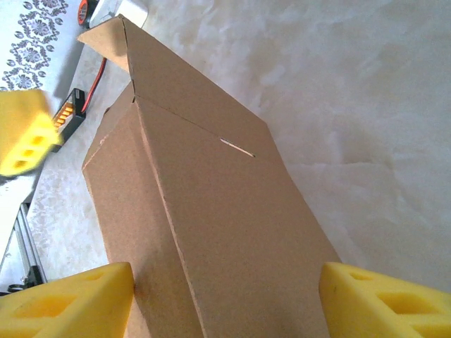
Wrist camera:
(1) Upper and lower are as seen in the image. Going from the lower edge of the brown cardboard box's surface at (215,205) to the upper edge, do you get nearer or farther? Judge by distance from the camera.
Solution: farther
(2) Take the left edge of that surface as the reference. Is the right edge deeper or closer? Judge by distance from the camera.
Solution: deeper
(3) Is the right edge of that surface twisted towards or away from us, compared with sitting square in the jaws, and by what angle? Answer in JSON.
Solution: {"direction": "away", "degrees": 48}
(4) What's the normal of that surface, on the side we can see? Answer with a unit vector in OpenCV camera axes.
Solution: x=0.74, y=-0.53, z=-0.42
